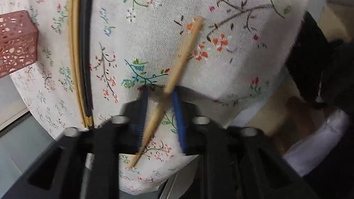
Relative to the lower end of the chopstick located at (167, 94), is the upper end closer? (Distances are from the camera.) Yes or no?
yes
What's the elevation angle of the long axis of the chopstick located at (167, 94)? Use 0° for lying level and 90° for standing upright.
0°
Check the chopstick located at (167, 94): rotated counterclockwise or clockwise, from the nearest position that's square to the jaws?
clockwise
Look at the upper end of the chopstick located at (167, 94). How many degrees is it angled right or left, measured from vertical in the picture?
right by 24°
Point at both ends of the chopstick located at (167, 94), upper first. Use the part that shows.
(199, 16) and (131, 169)
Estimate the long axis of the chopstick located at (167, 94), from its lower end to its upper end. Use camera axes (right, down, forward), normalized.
(0.34, -0.70, -0.62)
